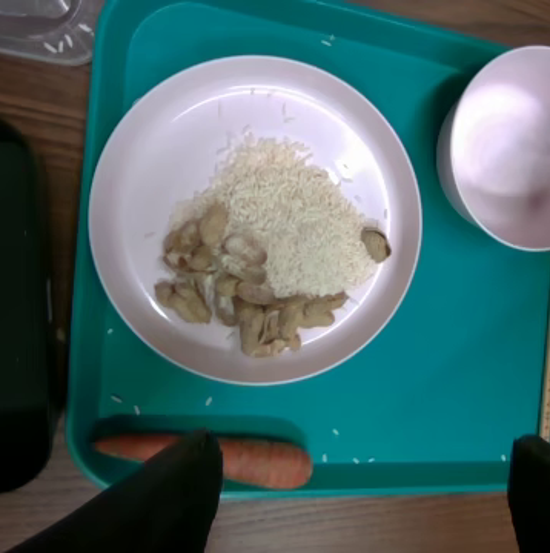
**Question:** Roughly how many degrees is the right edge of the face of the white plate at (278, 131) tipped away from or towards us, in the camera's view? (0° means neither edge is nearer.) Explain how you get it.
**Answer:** Normal (right, down, forward): (0.10, 0.12, -0.99)
Result: away by 7°

